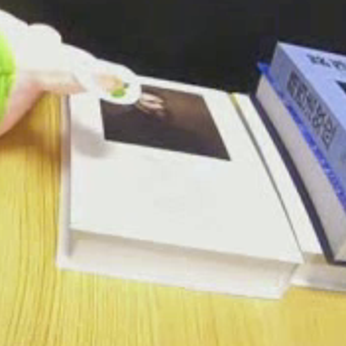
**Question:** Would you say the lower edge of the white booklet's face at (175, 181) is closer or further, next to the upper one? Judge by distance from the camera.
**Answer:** closer

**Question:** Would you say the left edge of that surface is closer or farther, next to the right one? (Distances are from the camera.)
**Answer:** closer

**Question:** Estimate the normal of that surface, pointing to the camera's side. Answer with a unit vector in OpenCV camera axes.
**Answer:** [0.28, -0.79, -0.54]

